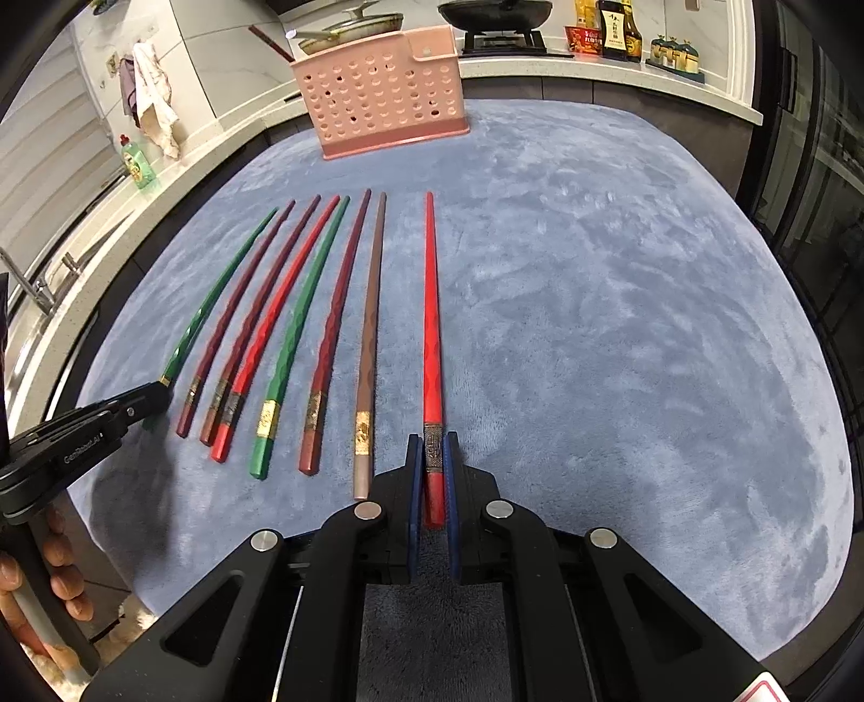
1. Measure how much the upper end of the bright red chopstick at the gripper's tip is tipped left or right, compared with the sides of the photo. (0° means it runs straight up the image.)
Left by 1°.
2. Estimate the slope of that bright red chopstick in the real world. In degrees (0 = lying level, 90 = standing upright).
4°.
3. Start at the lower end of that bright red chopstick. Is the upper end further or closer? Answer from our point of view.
Further.
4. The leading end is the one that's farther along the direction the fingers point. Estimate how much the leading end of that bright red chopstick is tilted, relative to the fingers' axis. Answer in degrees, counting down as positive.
-38
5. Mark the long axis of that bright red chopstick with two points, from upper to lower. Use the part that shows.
x=429, y=191 and x=435, y=529
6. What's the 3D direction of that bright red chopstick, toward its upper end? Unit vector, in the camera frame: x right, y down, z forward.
(-0.01, -0.77, 0.64)
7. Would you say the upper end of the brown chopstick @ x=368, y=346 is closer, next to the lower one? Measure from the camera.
No.
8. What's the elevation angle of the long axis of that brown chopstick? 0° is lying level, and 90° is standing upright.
1°.
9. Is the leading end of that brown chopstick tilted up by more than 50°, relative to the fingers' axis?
No.
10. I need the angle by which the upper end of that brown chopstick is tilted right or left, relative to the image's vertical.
Right by 4°.
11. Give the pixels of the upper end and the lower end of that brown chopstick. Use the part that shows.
x=383, y=193 and x=363, y=500
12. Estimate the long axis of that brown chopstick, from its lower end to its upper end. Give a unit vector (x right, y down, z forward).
(-0.06, -0.80, 0.59)
